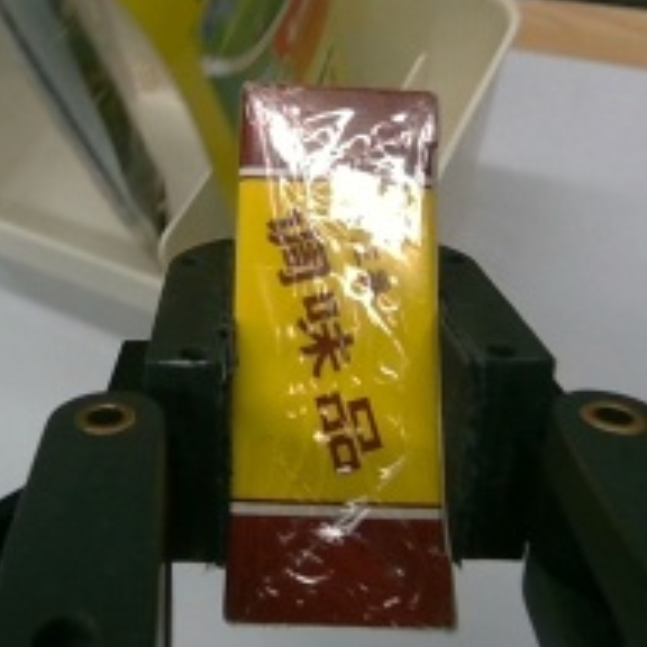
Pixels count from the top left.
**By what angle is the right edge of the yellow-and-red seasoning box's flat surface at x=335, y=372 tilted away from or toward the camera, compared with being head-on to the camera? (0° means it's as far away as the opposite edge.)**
Away by 5 degrees

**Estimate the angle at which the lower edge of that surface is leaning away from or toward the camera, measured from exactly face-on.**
Toward by 4 degrees

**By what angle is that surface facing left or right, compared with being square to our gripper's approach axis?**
Left by 3 degrees

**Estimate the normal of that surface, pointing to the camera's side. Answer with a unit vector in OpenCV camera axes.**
x=0.06, y=-0.13, z=-0.99

